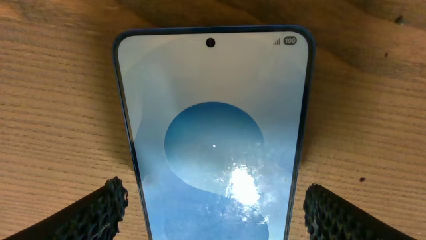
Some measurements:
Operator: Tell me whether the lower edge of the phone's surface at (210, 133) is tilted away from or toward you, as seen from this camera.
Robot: away
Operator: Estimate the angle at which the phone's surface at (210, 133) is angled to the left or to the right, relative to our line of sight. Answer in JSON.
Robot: {"direction": "left", "degrees": 3}
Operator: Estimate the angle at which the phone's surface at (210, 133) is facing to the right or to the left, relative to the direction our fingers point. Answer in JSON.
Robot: {"direction": "left", "degrees": 2}
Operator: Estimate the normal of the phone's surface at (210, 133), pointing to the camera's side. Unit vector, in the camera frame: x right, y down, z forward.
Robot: [-0.04, 0.38, -0.92]
